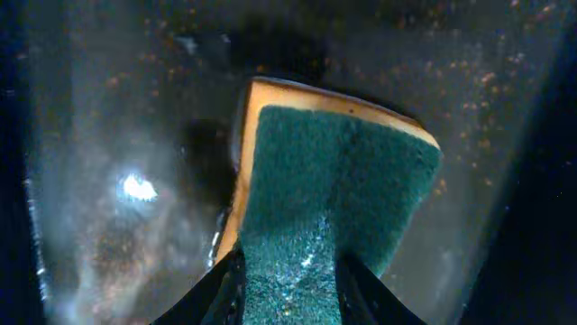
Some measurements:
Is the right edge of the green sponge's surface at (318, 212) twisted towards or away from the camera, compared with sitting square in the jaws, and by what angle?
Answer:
Away by 1 deg
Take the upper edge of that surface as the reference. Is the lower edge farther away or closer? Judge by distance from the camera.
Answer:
Farther away
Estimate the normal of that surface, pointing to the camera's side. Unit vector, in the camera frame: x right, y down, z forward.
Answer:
(0.00, 0.41, -0.91)
